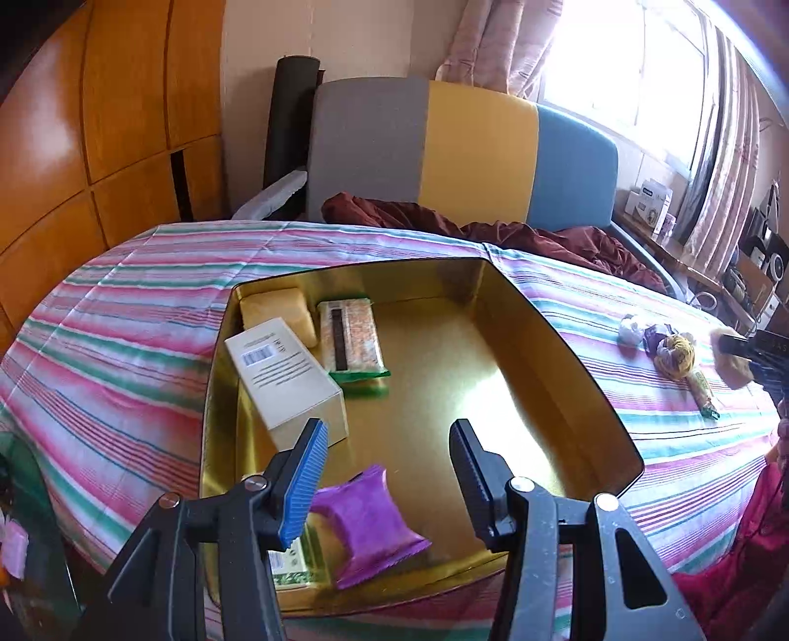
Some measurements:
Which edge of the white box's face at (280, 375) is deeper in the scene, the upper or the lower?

upper

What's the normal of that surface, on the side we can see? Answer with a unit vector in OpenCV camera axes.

[0.04, -0.78, -0.62]

